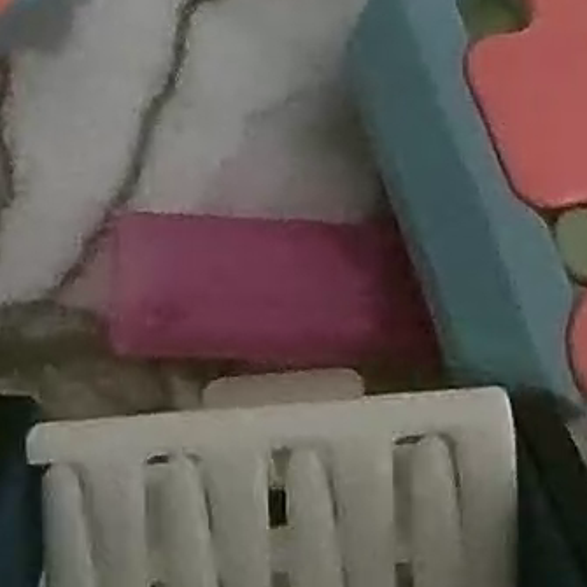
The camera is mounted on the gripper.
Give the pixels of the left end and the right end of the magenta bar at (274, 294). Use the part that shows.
(105, 282) and (443, 304)
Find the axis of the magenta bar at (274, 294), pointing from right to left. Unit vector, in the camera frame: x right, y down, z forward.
[-0.97, -0.06, -0.22]
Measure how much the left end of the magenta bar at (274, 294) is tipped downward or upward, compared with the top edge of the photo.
Up by 4°.
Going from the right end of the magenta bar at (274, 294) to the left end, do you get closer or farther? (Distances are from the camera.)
Closer.
